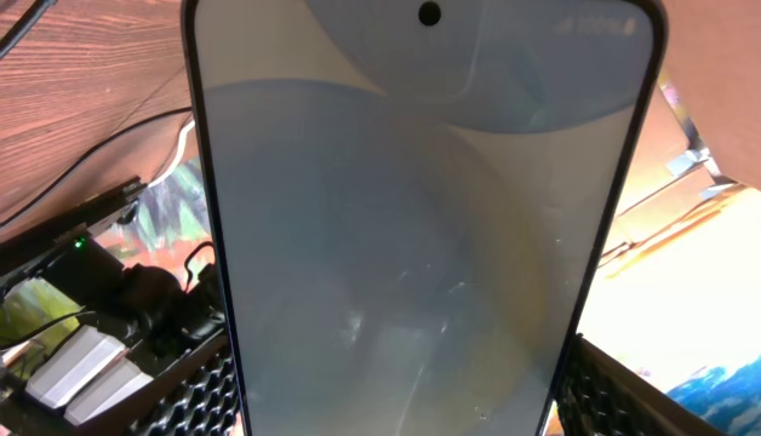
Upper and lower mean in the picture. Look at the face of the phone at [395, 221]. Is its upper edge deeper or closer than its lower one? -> closer
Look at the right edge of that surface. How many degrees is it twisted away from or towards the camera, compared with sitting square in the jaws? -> 0°
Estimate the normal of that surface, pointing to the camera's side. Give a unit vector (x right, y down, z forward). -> [-0.03, 0.38, -0.92]
